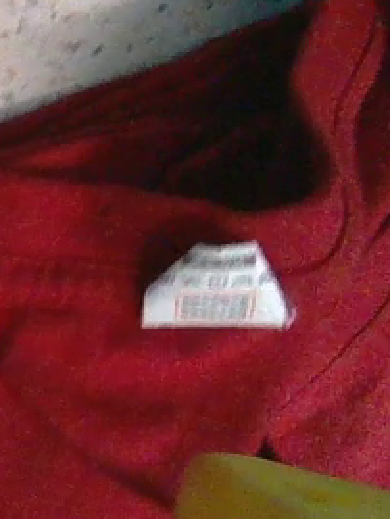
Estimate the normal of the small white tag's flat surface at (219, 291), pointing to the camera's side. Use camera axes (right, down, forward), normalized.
[0.10, 0.60, -0.79]

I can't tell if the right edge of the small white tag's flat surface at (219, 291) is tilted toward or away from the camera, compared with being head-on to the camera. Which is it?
away

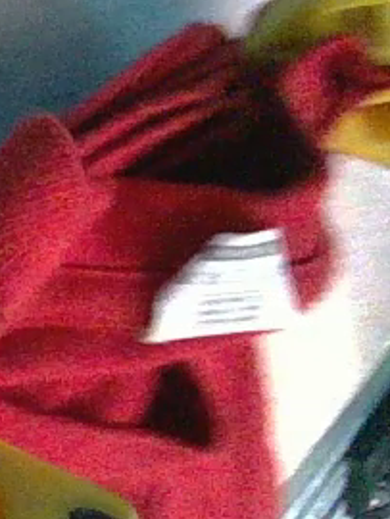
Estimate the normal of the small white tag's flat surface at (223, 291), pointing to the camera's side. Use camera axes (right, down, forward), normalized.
[0.58, 0.56, -0.59]

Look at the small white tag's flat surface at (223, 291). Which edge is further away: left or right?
right

